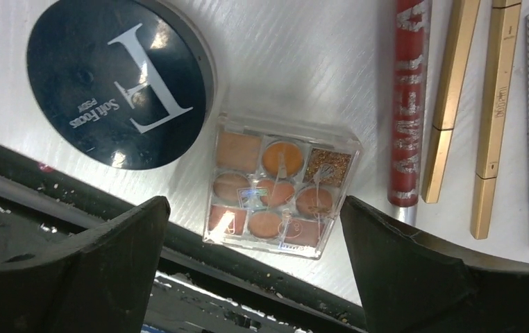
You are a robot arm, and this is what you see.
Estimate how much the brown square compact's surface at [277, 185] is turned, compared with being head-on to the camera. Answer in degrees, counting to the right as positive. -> 0
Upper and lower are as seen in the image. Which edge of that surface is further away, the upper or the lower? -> the lower edge
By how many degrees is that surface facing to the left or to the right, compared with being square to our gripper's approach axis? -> to the left by 3 degrees
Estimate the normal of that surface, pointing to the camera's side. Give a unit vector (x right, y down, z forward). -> (-0.03, 0.49, -0.87)
